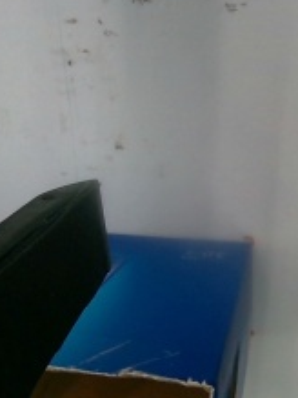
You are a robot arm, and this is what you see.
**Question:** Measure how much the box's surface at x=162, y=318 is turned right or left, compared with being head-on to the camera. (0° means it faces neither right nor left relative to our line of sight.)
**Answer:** left by 7°

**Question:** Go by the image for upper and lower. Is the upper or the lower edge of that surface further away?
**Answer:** upper

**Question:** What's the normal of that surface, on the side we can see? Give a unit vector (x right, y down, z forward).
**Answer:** [-0.06, -0.94, -0.34]

